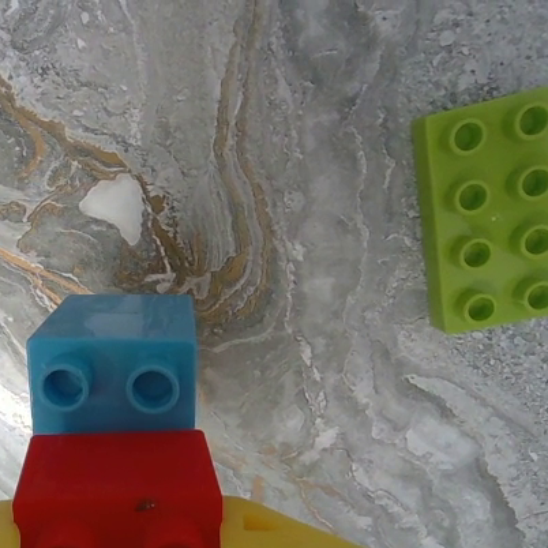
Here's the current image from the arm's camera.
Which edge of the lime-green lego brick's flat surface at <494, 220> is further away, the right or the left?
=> the right edge
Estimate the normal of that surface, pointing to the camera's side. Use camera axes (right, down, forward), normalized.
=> [0.15, 0.16, -0.98]
